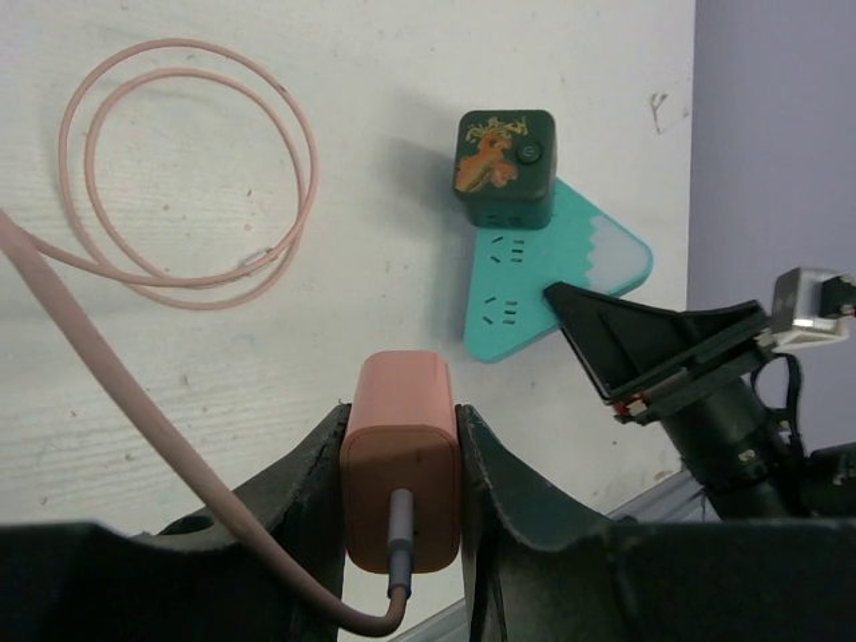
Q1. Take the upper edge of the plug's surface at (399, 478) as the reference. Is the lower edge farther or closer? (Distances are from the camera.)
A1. Farther.

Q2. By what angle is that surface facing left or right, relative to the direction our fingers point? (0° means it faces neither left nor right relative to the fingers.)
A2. Right by 4°.

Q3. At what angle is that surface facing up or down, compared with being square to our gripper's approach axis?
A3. Up by 40°.

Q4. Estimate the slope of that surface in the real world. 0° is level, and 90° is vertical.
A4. 38°.

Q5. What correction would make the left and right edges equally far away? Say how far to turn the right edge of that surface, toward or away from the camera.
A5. 0°.

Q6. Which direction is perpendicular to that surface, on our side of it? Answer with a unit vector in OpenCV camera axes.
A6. (0.05, 0.14, -0.99)

